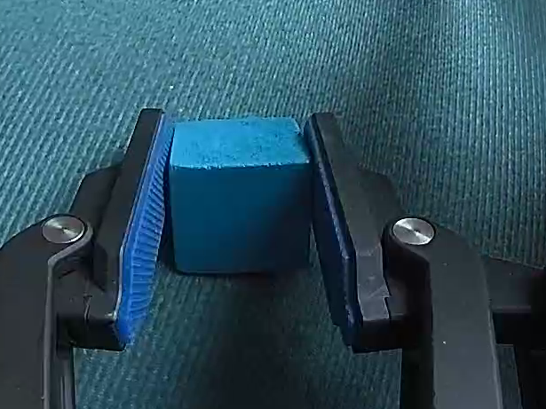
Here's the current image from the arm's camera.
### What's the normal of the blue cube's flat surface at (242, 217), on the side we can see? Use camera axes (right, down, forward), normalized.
(0.09, 0.52, -0.85)

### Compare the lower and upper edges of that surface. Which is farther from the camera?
lower

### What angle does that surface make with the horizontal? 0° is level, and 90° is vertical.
48°

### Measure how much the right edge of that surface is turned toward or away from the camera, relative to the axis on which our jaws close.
0°

